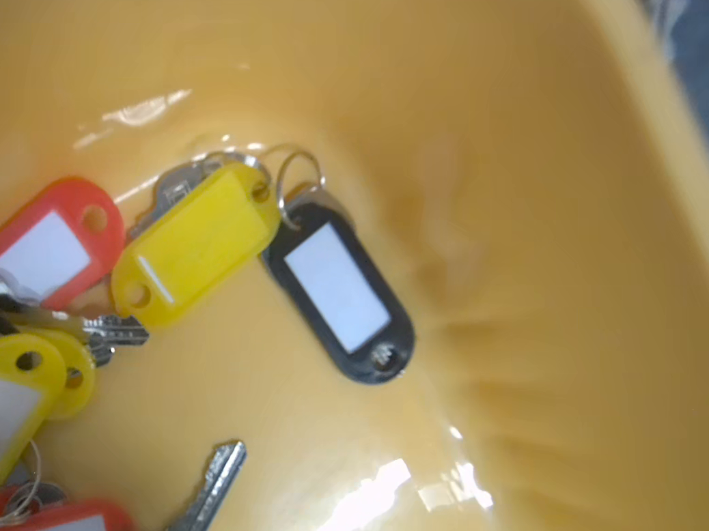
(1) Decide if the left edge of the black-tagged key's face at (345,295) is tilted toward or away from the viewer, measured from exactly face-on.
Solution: Toward.
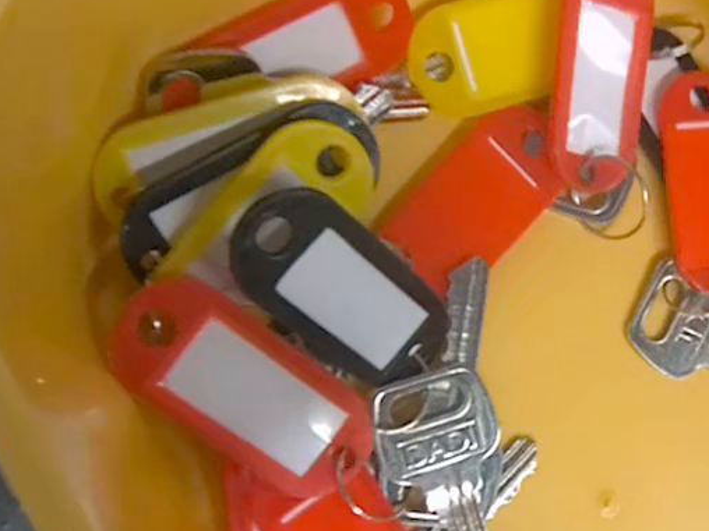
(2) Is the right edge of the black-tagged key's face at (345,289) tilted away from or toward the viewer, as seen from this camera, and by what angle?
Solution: 22 deg away.
